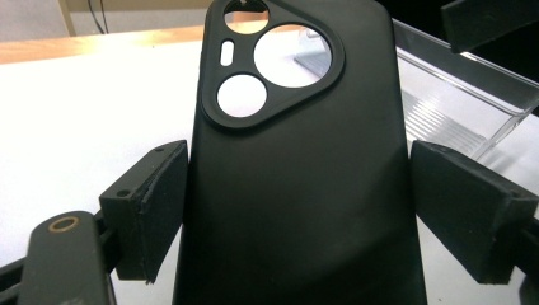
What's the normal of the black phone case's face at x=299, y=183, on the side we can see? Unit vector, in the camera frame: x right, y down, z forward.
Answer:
(0.00, -0.28, -0.96)
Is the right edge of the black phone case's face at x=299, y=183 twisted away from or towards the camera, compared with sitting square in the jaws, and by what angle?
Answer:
0 degrees
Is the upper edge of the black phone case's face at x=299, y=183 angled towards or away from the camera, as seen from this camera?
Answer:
away from the camera
